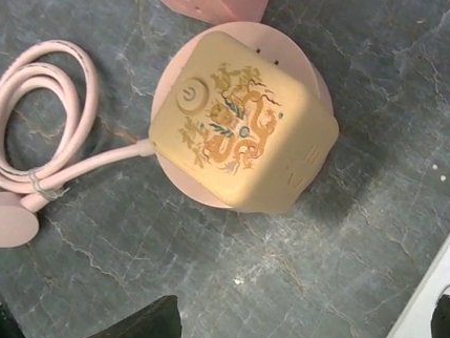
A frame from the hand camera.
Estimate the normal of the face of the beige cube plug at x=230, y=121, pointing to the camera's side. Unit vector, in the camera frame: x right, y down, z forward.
x=-0.44, y=-0.15, z=-0.88
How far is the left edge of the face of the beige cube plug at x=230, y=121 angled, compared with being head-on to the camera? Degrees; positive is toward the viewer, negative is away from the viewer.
-26
